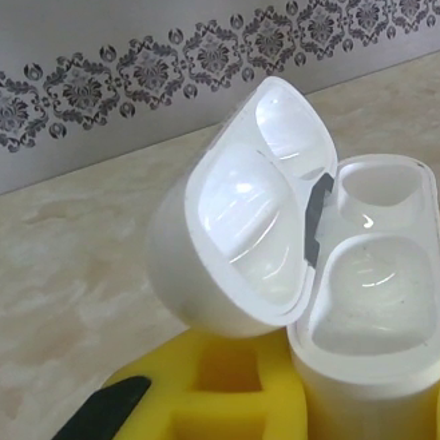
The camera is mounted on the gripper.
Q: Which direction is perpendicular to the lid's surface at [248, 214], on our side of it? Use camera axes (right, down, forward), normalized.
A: x=0.61, y=-0.46, z=-0.64
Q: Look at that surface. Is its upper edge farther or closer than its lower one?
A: farther
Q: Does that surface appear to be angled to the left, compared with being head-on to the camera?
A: no
